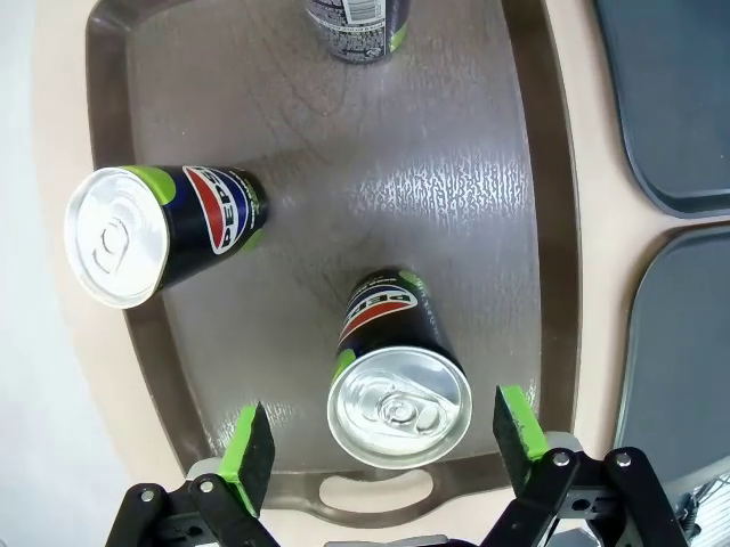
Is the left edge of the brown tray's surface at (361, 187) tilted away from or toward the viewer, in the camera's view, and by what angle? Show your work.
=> Normal (right, down, forward): (-0.05, 0.23, -0.97)
Result: 3 degrees away from the viewer
